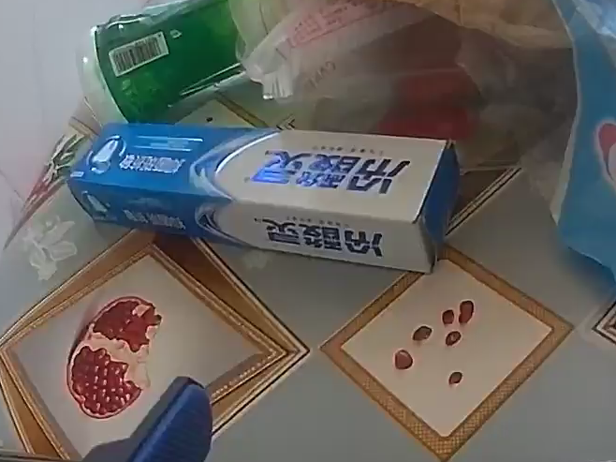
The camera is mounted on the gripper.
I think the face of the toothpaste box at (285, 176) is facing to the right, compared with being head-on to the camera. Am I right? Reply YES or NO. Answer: NO
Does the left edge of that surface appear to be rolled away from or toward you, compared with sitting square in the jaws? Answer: away
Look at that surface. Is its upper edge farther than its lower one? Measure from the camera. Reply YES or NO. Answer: YES
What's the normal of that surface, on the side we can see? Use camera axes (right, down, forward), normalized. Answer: x=-0.30, y=-0.64, z=-0.71
